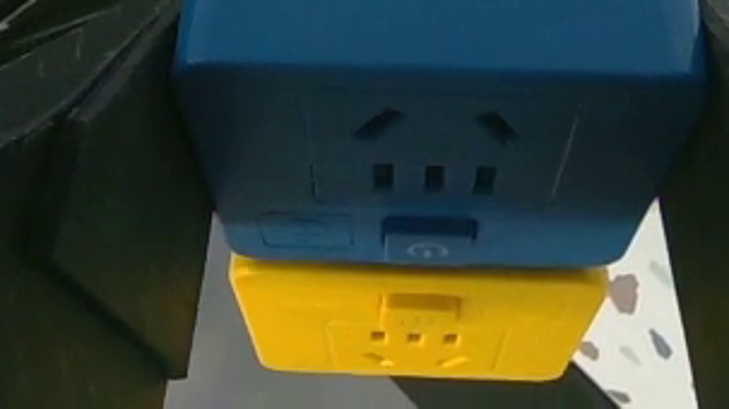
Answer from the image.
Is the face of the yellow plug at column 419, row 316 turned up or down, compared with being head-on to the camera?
down

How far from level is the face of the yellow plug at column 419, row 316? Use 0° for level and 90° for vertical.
41 degrees

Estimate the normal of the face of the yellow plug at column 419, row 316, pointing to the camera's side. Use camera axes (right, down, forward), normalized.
(-0.03, 0.88, -0.47)

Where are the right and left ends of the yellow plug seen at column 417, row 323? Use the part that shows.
column 608, row 326 and column 225, row 318

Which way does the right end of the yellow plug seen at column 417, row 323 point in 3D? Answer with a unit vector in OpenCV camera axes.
(1.00, 0.04, 0.01)

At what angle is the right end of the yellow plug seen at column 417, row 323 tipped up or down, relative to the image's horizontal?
1 degree down

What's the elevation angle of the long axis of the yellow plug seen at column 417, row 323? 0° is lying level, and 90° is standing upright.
40 degrees

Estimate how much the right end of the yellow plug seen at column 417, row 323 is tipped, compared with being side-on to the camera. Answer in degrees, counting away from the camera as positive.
4

